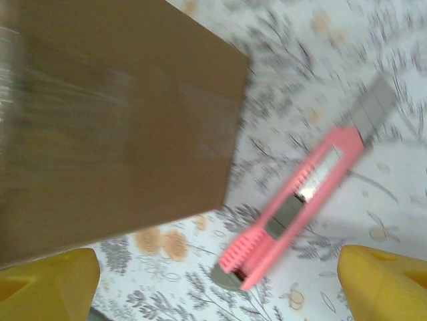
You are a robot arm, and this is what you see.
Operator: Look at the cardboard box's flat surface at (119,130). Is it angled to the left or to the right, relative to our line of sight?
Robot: Right
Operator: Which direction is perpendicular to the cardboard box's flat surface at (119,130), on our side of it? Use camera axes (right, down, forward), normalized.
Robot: [0.80, 0.19, -0.57]
